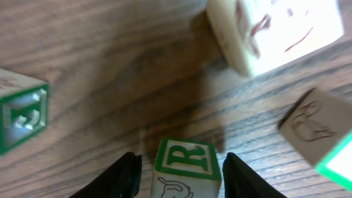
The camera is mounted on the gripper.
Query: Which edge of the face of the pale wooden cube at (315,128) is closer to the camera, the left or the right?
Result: The right edge.
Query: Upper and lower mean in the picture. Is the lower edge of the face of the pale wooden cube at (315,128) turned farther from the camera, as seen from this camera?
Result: No.
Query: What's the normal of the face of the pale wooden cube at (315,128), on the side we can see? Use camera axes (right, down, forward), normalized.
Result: (-0.87, -0.48, -0.12)
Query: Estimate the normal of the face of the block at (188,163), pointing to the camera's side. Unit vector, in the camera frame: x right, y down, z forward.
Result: (0.13, -0.92, -0.38)
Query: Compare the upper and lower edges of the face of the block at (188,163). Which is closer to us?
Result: The lower edge.
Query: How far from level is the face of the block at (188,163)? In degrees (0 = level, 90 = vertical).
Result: 86°.
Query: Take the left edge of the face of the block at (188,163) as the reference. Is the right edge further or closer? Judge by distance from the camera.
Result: Further.
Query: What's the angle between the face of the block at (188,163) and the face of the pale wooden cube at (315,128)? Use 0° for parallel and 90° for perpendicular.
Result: 68°.
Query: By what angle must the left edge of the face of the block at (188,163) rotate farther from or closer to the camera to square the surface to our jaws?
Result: Turn it 7° farther from the camera.
